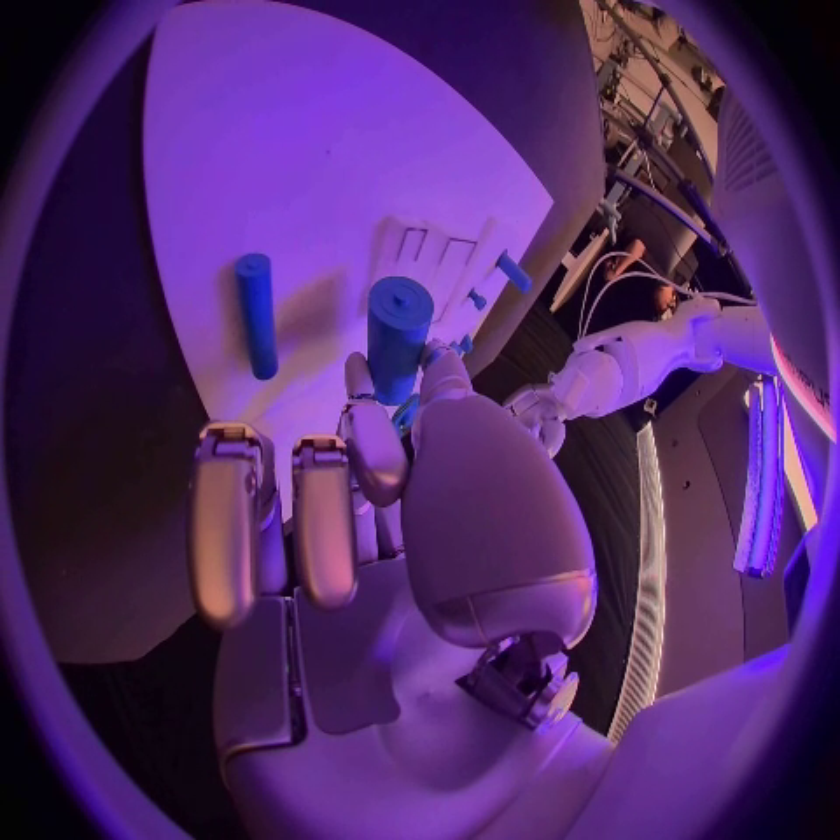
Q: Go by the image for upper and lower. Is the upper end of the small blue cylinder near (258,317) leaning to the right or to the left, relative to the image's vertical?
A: Left.
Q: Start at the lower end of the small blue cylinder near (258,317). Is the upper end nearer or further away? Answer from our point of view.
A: Nearer.
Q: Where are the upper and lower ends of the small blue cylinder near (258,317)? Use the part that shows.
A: (250,253) and (268,378)
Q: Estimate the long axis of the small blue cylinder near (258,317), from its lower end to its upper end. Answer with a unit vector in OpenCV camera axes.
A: [0.33, -0.53, -0.78]
